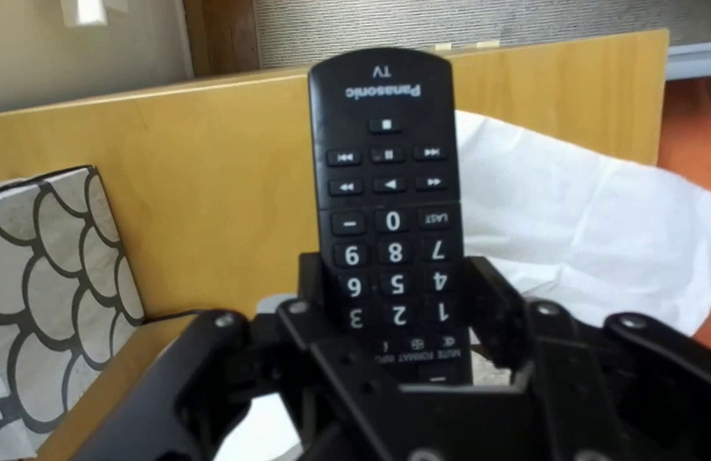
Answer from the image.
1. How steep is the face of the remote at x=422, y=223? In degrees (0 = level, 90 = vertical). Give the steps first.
Normal (right, down, forward): x=0.13, y=-0.04, z=-0.99
Up: x=0.05, y=0.29, z=-0.95
Result: 20°
